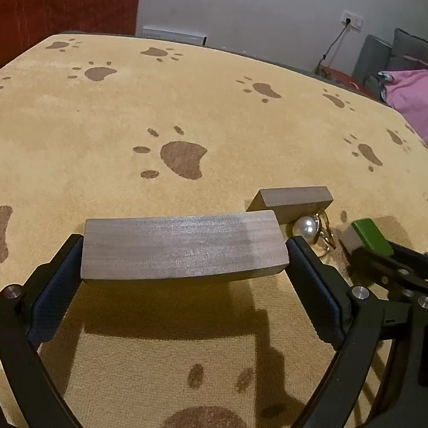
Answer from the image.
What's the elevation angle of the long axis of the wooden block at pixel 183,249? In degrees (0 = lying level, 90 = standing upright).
6°
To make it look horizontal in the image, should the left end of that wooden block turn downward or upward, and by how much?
turn it upward by 3°
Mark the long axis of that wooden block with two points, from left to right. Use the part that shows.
80,249 and 286,239
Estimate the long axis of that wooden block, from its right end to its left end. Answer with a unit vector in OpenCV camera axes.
(-0.98, 0.05, -0.20)
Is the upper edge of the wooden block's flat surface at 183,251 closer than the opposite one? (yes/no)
no
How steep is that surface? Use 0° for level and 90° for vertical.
8°
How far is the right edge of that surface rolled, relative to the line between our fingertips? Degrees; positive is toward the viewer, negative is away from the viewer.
-2
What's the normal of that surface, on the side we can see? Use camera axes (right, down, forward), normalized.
(0.14, -0.53, -0.84)
